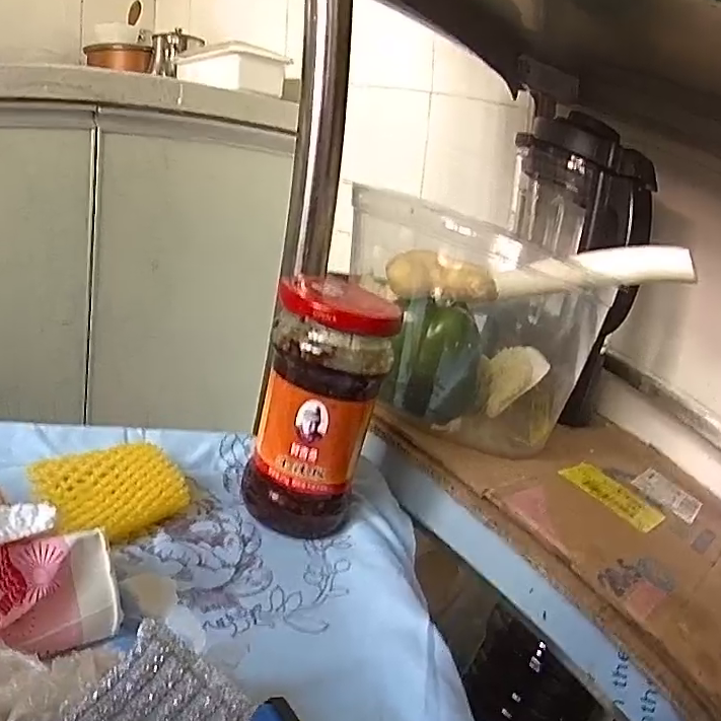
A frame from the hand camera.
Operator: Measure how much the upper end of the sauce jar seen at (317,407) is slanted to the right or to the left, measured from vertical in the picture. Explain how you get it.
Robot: Ends: upper (344,279); lower (283,533)
Result: 13° to the right
